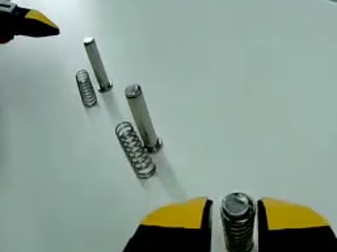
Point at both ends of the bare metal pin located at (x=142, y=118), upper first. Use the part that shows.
(x=130, y=85) and (x=155, y=151)
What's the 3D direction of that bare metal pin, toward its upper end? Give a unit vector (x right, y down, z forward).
(-0.20, -0.67, -0.71)
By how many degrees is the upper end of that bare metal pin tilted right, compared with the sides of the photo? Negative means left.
-20
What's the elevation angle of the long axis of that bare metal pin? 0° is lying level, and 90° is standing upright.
89 deg
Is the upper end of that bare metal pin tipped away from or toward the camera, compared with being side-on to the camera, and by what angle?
43 deg toward
